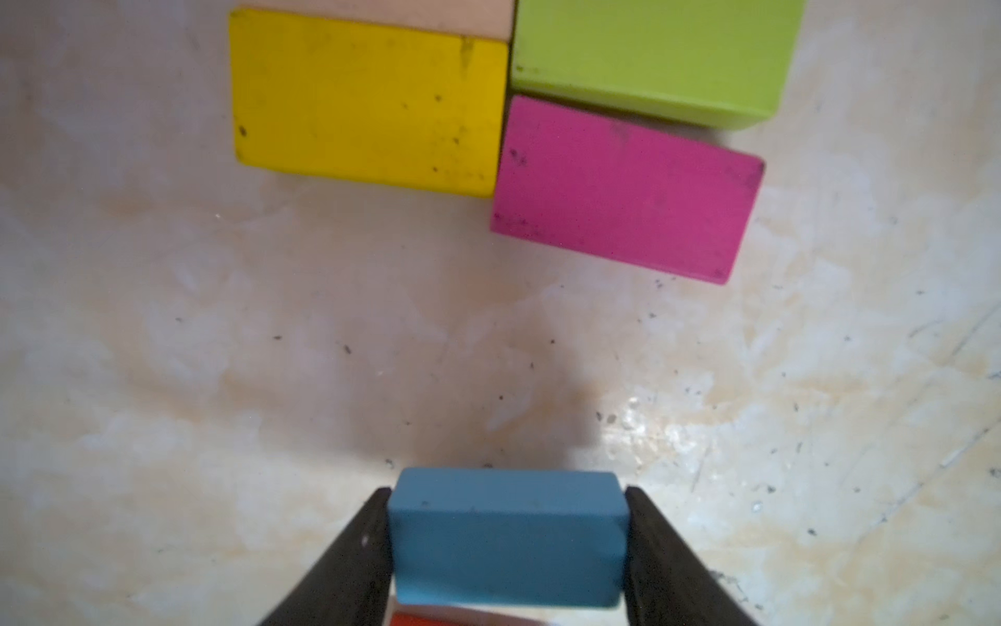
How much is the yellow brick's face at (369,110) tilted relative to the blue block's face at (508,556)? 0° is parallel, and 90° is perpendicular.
3 degrees

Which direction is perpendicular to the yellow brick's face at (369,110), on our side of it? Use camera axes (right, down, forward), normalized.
(-0.01, 0.23, -0.97)

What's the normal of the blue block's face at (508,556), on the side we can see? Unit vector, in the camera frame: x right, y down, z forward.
(-0.06, 0.25, -0.97)

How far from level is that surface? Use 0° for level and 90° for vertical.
2 degrees

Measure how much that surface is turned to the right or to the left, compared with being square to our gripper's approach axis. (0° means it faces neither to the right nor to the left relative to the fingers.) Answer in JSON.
{"direction": "left", "degrees": 3}

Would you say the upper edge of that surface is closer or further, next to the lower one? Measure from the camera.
Closer

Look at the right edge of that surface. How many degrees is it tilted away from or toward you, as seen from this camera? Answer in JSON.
{"direction": "toward", "degrees": 3}

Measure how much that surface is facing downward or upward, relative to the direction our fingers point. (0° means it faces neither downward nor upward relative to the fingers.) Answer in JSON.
{"direction": "up", "degrees": 13}

